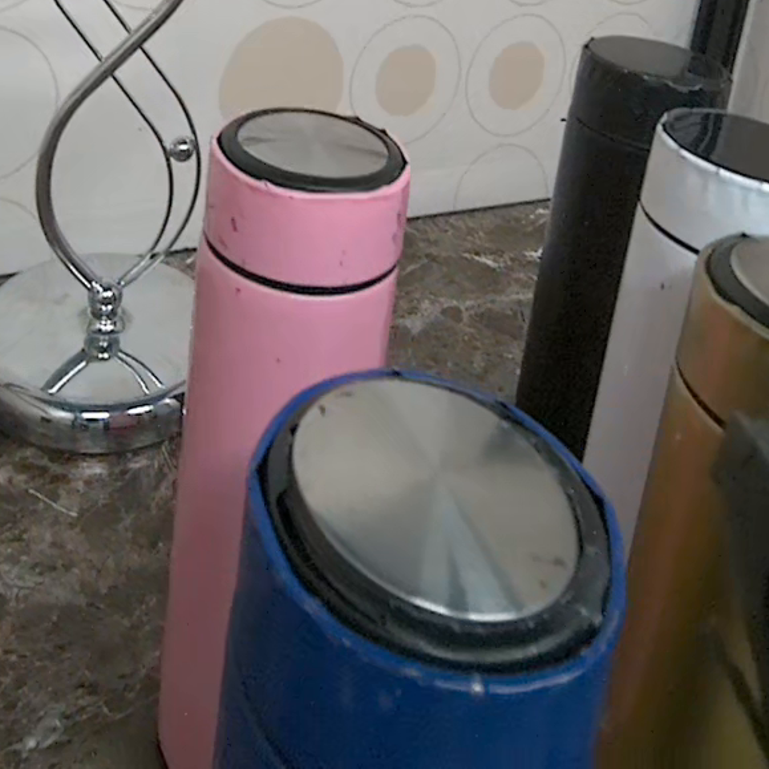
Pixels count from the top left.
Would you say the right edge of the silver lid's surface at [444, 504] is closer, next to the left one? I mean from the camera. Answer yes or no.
no
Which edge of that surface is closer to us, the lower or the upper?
lower
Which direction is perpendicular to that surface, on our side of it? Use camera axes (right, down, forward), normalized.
[0.22, -0.74, -0.64]
